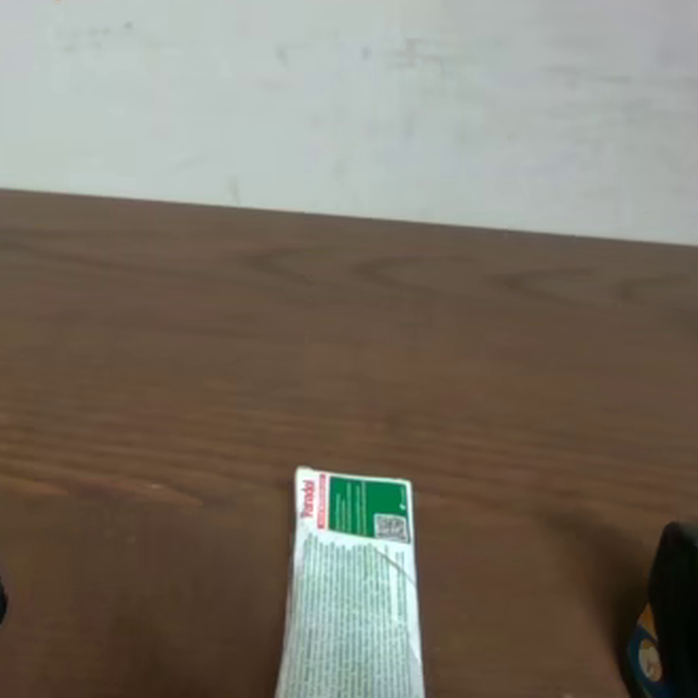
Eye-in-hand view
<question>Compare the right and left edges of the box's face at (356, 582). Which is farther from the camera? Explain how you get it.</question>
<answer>Normal (right, down, forward): [0.15, -0.80, -0.58]
Result: Right.</answer>
